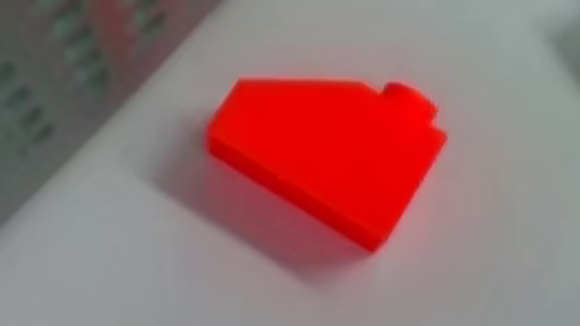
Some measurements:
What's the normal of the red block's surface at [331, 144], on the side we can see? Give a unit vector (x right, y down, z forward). (0.06, -0.15, -0.99)
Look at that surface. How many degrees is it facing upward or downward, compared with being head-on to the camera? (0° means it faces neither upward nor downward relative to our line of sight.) 9 deg up.
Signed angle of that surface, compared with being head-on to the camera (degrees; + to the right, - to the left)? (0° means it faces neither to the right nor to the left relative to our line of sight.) 5
